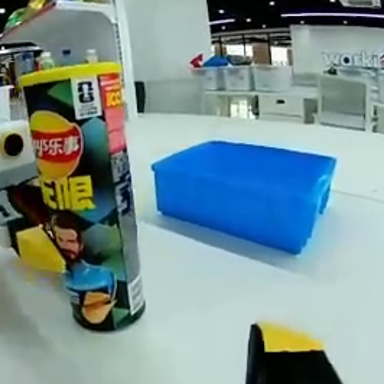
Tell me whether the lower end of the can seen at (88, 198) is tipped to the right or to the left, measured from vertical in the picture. right
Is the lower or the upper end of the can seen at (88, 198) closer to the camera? upper
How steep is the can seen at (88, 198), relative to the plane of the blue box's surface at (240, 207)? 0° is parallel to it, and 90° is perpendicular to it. 5 deg
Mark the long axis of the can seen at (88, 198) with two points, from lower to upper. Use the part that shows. (109, 330) and (71, 65)
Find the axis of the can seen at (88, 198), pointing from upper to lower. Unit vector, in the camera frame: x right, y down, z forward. x=0.01, y=0.92, z=0.38
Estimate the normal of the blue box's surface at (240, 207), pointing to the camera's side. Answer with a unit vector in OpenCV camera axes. x=-0.56, y=0.39, z=-0.73
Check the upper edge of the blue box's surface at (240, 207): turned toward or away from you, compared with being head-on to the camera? toward
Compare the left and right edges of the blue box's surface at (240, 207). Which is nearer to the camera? right
